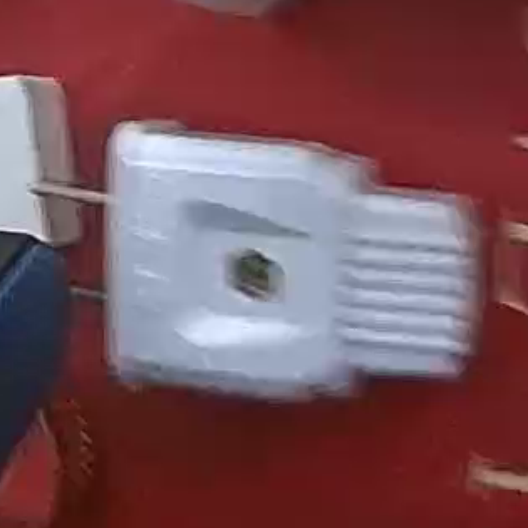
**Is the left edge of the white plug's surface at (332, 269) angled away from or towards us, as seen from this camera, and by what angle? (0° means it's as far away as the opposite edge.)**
away from us by 12°

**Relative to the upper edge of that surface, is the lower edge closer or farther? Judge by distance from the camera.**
farther

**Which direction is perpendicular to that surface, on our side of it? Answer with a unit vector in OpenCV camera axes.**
[-0.26, 0.17, -0.95]

